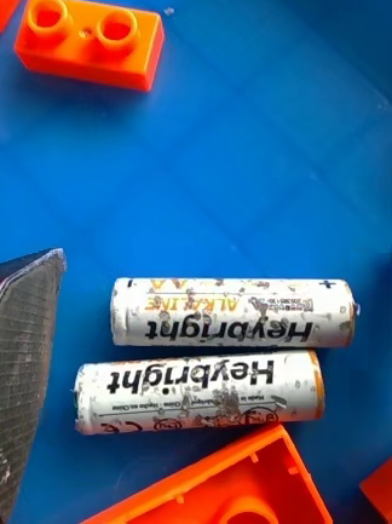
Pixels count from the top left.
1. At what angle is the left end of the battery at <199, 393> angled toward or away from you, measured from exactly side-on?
0°
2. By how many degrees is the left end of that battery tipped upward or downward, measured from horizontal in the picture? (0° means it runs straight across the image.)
down by 5°
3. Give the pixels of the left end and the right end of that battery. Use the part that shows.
<74, 402> and <323, 382>
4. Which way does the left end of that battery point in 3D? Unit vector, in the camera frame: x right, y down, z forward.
[-1.00, 0.08, -0.01]
